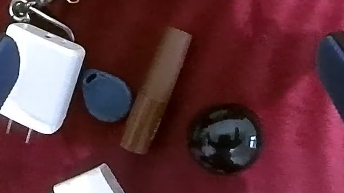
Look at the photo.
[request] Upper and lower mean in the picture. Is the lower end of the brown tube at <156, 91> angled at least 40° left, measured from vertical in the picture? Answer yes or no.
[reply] no
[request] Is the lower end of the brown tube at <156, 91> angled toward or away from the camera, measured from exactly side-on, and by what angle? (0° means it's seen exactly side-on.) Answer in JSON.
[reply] {"direction": "away", "degrees": 3}
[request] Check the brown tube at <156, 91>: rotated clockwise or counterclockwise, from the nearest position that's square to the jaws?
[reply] clockwise
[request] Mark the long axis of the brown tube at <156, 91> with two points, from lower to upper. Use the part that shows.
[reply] <132, 151> and <179, 29>
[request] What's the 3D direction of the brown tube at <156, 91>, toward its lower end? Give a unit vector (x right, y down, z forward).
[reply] [-0.34, 0.94, 0.05]
